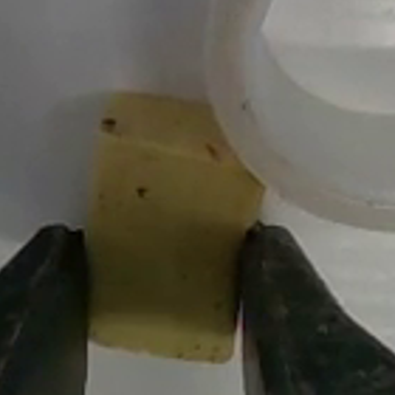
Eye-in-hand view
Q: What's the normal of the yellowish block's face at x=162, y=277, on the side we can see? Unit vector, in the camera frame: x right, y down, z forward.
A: (-0.13, 0.47, -0.87)
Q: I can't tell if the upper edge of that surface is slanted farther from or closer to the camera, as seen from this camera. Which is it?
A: closer
